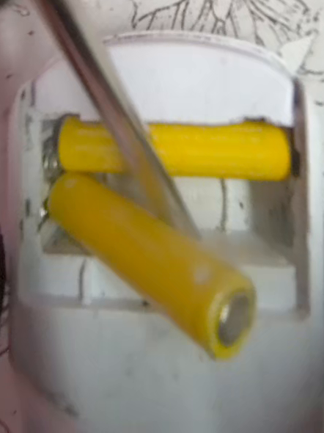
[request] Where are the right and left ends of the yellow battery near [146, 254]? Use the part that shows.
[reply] [248, 333] and [53, 183]
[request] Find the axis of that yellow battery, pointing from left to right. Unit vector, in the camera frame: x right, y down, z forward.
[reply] (0.72, 0.42, -0.55)
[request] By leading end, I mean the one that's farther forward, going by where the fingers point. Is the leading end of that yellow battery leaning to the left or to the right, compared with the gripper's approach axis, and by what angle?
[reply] 46 degrees to the left
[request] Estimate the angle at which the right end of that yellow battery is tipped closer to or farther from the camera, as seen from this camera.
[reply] 35 degrees closer to the camera
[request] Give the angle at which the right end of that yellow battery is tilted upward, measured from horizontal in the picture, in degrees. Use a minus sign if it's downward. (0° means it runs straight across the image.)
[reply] -38
